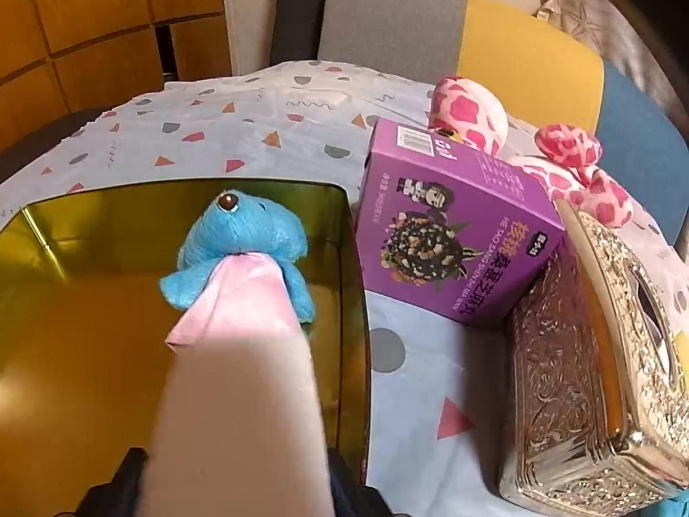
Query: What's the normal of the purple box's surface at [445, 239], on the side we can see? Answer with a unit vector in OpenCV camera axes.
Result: (-0.19, 0.63, -0.75)
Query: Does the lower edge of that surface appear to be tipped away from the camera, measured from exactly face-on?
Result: yep
